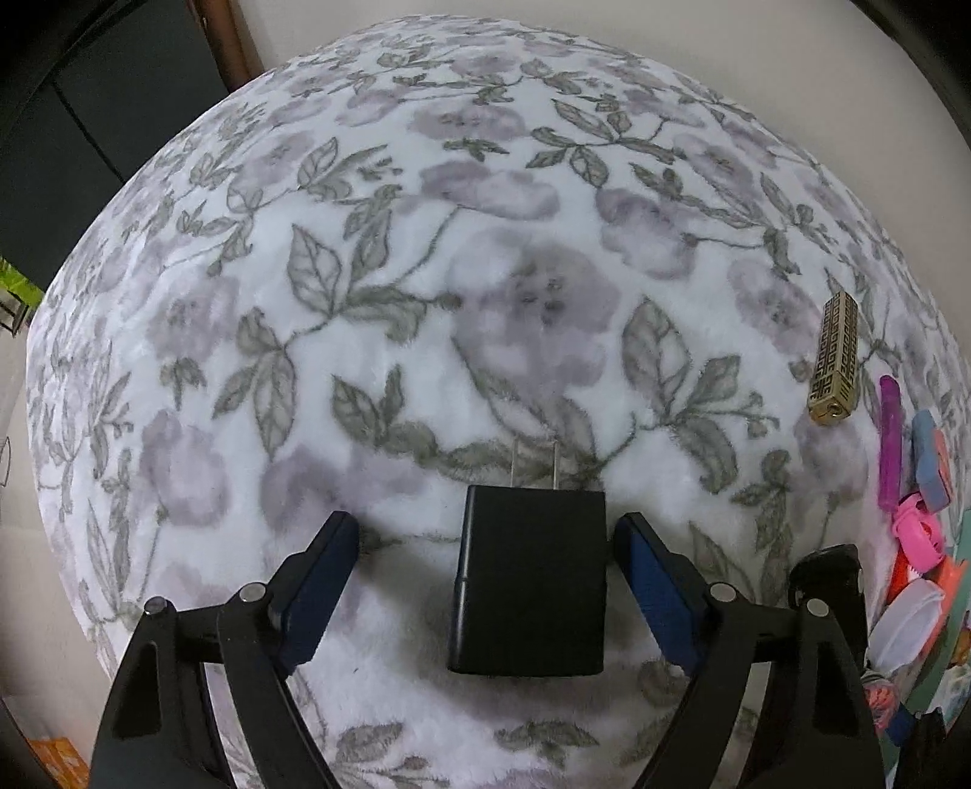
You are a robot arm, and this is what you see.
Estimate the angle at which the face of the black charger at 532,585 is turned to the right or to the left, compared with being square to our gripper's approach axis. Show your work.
Normal (right, down, forward): x=0.00, y=-0.42, z=-0.91
Fingers: x=-0.01, y=-0.21, z=0.98
Result: left by 1°
